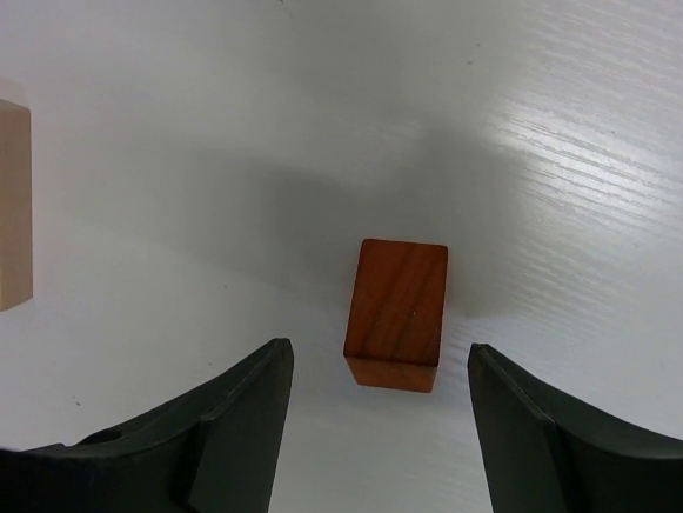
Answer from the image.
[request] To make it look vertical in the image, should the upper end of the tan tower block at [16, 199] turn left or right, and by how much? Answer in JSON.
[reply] {"turn": "none", "degrees": 0}
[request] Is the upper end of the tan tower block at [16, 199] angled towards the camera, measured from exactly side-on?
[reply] Yep
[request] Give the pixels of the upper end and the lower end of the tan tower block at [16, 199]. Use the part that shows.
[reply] [15, 82] and [17, 310]
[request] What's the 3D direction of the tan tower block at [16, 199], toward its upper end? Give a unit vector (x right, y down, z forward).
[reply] [0.26, -0.91, -0.33]
